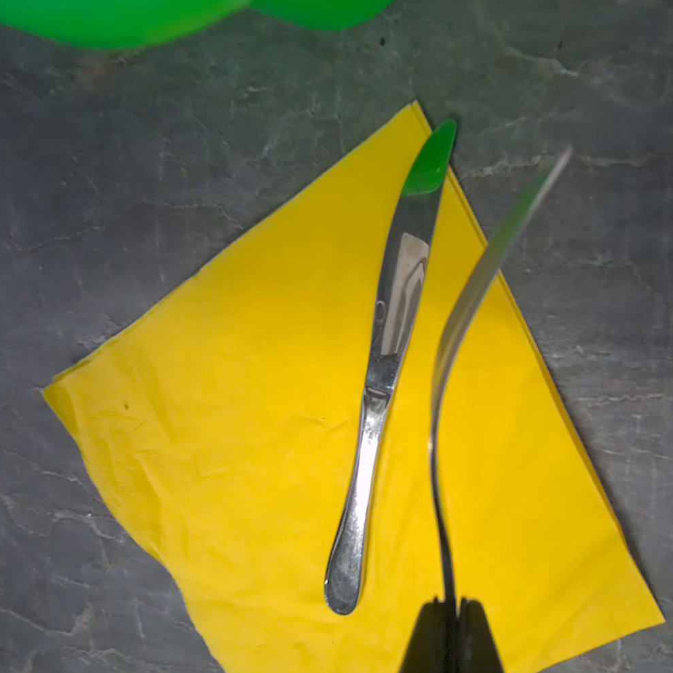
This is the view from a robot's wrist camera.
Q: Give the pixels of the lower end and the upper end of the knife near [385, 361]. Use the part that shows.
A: [334, 613] and [435, 113]
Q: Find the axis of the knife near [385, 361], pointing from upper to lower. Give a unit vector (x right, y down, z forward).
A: [-0.18, 0.95, 0.25]
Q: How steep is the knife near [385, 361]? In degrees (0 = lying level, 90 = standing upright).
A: 1 degree
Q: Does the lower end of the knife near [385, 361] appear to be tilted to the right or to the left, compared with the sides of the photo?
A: to the left
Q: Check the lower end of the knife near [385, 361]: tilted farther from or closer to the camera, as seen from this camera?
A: farther from the camera
